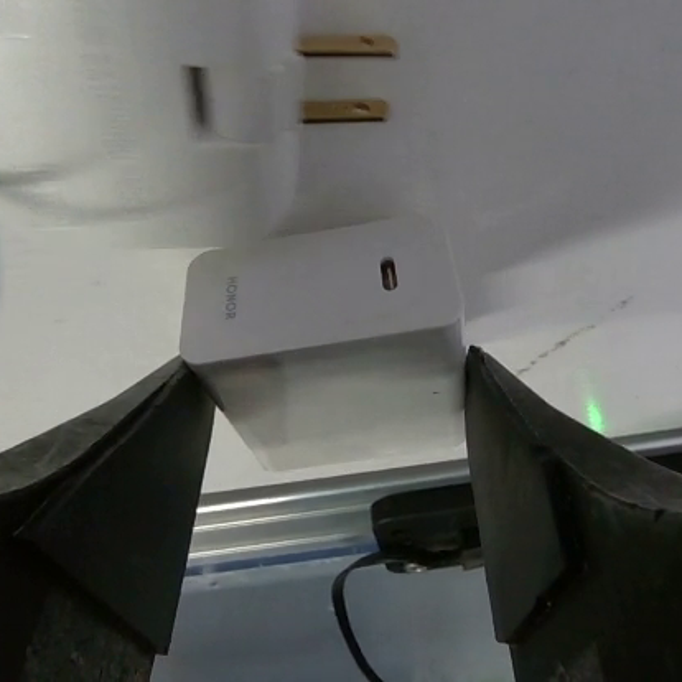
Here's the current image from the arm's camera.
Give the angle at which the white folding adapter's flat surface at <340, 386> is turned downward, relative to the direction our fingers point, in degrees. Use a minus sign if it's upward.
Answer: 2
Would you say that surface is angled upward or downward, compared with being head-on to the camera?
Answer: downward
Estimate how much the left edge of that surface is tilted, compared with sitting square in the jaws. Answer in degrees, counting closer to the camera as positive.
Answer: 6
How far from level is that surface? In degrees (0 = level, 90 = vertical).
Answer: 3°
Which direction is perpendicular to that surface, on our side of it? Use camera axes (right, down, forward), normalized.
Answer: (0.08, 0.83, -0.55)
